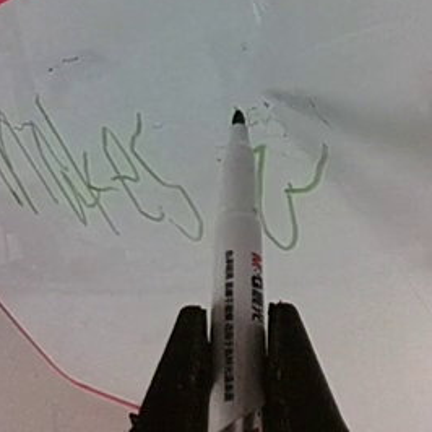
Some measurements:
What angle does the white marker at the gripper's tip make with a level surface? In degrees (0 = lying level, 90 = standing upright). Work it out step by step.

Ends: upper (239, 111); lower (237, 431)
Axis, lower to upper (right, down, forward): (0.04, -0.64, 0.76)
Up: (-0.59, -0.48, -0.65)
Result: 12 degrees

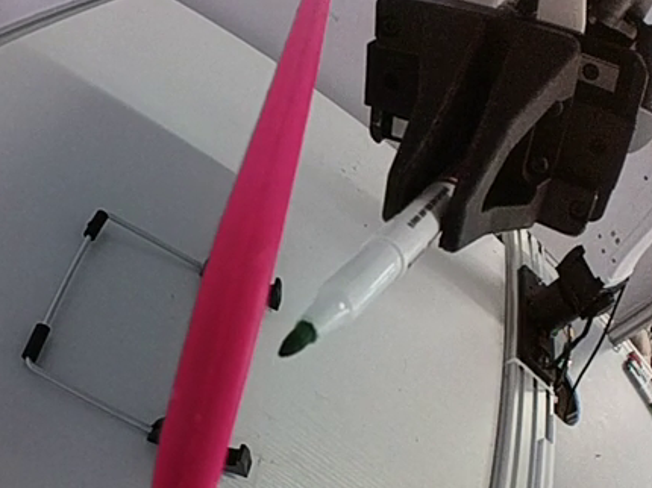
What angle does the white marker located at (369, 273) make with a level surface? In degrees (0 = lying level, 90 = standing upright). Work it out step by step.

Ends: right (454, 187); left (280, 356)
Axis, left to right (right, down, forward): (0.54, -0.42, 0.73)
Up: (0.54, -0.59, -0.60)
Result: 6 degrees

